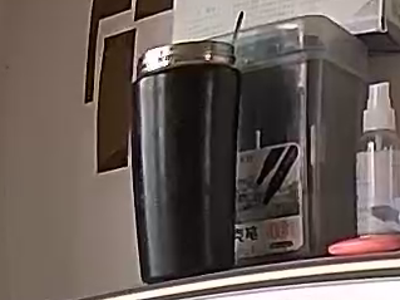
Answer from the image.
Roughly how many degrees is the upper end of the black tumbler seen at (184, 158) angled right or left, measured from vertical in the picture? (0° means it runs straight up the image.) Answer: 0°.
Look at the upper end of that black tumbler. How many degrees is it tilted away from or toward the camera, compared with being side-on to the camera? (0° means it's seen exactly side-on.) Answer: Away from the camera by 6°.
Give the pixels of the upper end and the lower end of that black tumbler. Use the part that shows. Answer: (188, 41) and (187, 277)
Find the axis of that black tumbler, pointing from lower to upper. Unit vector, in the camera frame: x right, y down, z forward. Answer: (-0.06, -0.99, 0.12)
